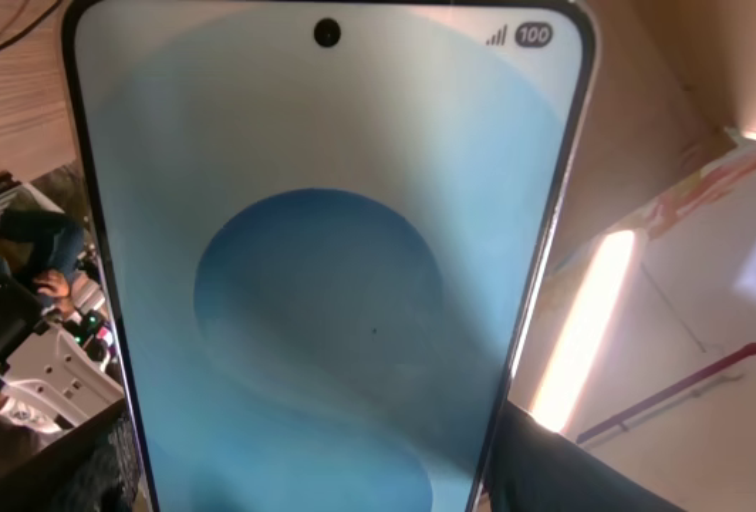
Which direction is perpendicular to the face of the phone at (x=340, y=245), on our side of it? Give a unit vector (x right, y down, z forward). [0.09, 0.39, -0.92]
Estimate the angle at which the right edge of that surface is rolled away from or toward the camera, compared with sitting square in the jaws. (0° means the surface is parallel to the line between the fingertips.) toward the camera by 2 degrees
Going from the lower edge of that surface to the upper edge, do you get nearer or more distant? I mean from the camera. nearer
